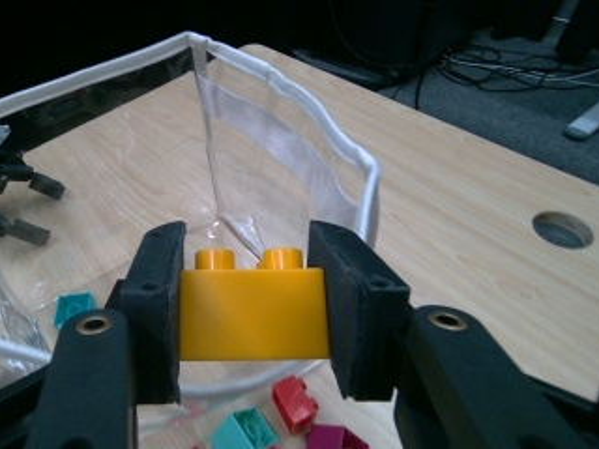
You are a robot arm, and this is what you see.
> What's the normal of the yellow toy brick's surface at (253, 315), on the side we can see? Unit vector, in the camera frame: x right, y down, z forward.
x=0.21, y=-0.18, z=-0.96
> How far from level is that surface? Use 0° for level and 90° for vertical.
32°
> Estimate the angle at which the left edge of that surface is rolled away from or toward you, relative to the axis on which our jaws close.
0°
